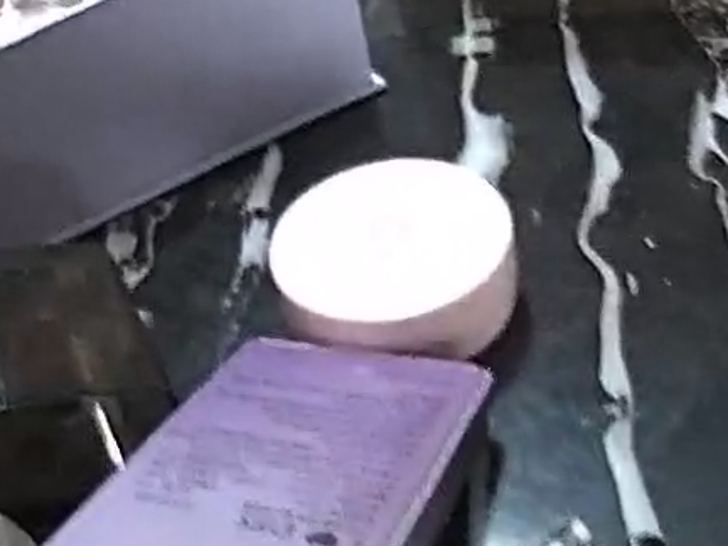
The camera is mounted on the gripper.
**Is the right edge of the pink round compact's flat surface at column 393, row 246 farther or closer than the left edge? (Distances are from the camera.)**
Closer.

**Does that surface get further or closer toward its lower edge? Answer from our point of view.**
Closer.

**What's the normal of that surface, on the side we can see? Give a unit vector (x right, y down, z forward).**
[-0.19, -0.71, -0.68]

